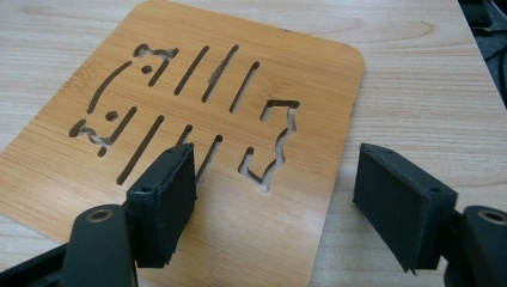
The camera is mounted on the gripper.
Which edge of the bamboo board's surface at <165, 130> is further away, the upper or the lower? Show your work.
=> Normal (right, down, forward): [-0.02, -0.45, -0.89]
Result: the upper edge
